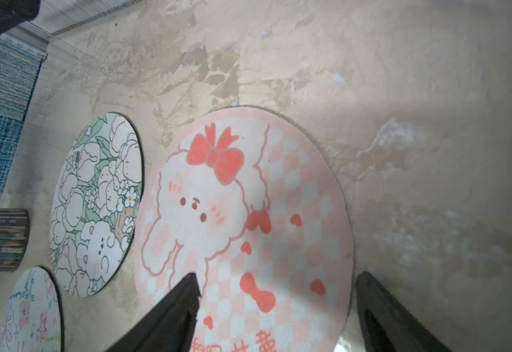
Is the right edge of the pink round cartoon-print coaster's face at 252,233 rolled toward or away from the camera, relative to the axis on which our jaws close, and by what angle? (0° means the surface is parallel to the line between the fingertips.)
toward the camera by 24 deg

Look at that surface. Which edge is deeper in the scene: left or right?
the left edge

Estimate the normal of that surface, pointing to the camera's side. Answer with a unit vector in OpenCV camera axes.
(-0.51, -0.16, -0.85)

